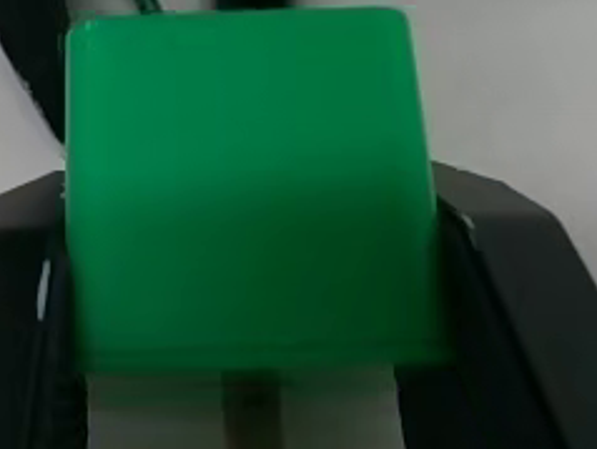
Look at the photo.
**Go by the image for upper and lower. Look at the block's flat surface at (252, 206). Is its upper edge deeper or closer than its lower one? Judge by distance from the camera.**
Deeper

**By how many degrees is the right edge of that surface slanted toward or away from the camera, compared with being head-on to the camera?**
2° away from the camera

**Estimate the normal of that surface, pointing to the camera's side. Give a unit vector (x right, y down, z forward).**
[0.08, -0.22, -0.97]

